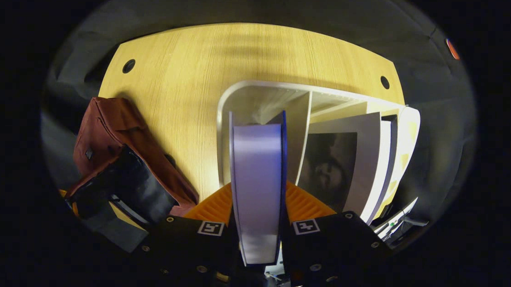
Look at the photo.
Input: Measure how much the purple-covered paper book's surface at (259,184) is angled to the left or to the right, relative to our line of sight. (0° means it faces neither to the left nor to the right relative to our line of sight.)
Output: 1 degree right
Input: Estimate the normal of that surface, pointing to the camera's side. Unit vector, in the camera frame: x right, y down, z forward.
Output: [0.00, -0.03, -1.00]
